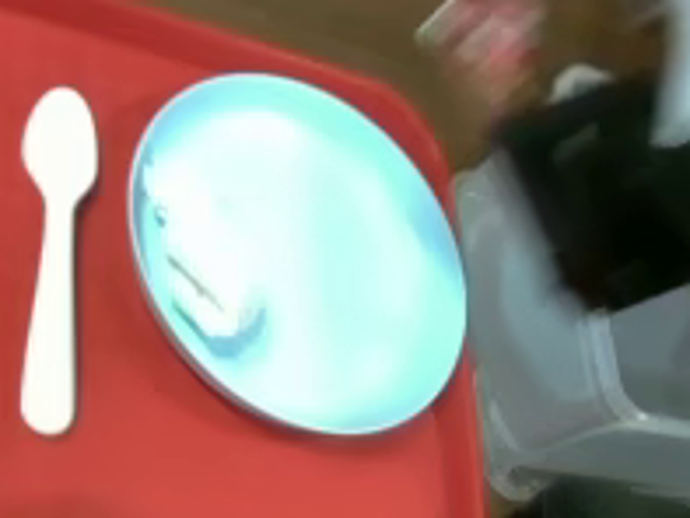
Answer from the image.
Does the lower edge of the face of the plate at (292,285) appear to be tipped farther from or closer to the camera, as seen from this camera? Closer to the camera
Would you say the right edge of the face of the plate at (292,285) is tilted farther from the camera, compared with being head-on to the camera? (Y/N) Y
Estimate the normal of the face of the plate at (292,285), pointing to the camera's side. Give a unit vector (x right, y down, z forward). [0.53, -0.43, -0.73]
